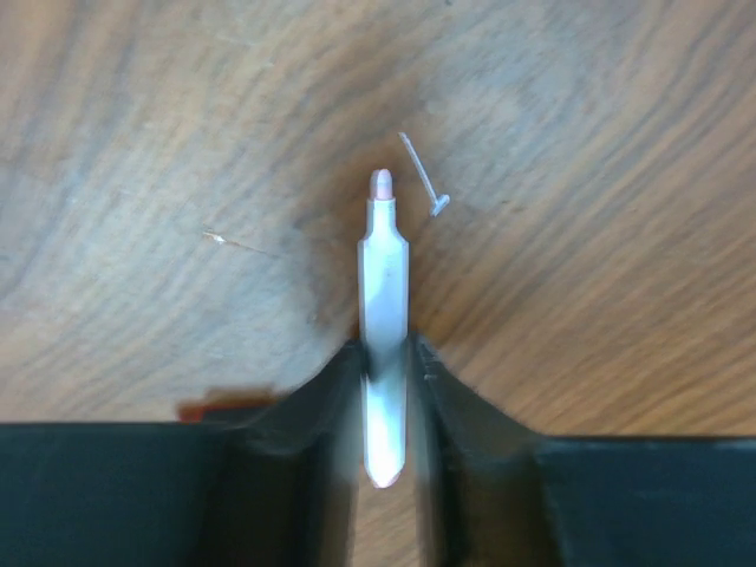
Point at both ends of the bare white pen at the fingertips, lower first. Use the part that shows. x=384, y=487 and x=383, y=169
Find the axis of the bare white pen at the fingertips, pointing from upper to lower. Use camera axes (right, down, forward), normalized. [0.01, 0.91, 0.42]
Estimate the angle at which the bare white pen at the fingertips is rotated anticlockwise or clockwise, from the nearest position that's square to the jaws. 0°
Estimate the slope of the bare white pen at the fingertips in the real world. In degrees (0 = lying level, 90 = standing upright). 2°
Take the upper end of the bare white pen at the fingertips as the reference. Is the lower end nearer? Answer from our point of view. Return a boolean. false
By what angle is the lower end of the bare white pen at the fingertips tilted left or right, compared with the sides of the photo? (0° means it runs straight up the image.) 0°
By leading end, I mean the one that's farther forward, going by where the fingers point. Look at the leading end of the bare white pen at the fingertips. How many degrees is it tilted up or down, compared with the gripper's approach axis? up by 65°
